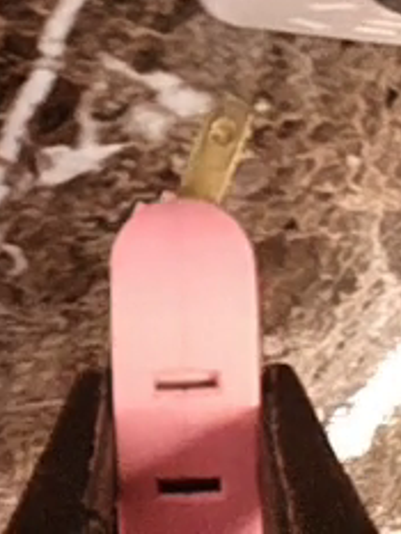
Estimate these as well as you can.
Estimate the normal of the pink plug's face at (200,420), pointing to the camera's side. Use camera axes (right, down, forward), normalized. x=0.06, y=0.02, z=-1.00
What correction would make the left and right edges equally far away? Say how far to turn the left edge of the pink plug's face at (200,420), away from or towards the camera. turn it 4° away from the camera
